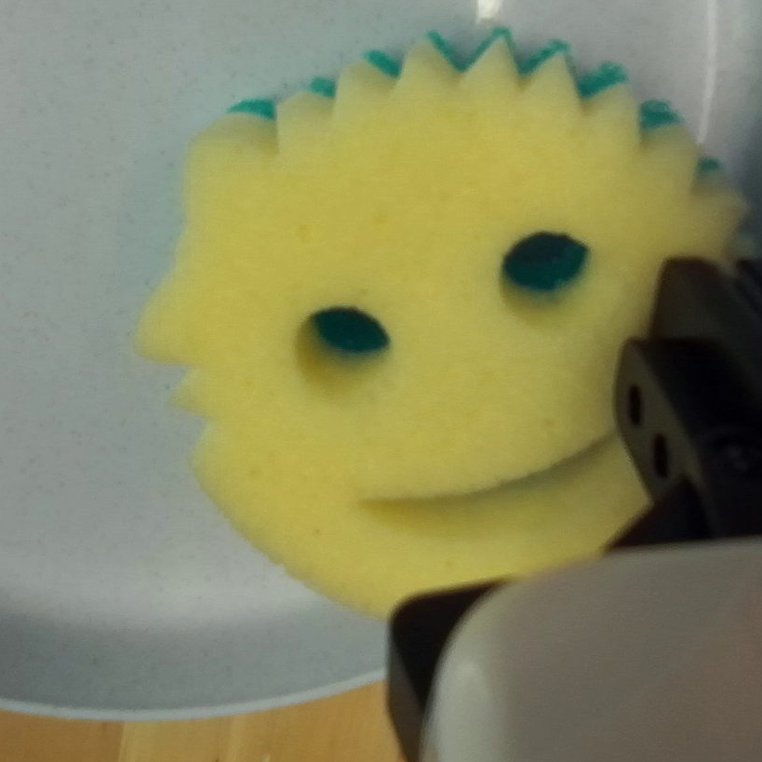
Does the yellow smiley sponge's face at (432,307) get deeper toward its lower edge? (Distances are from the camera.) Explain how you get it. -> Normal (right, down, forward): [0.00, 0.39, -0.92]
Result: Yes.
